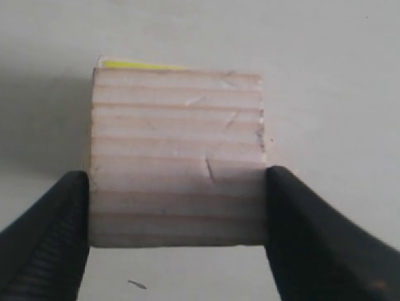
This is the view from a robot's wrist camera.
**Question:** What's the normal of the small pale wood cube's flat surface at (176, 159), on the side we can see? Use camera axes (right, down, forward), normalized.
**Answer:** x=0.10, y=-0.09, z=-0.99

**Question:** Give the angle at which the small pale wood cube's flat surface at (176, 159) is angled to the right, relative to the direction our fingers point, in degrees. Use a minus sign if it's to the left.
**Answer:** 0

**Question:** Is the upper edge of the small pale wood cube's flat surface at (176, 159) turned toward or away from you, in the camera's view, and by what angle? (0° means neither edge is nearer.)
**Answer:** Away from me by 4 degrees

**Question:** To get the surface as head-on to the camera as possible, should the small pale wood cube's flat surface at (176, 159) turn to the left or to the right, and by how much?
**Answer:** Turn it to the left by 3 degrees

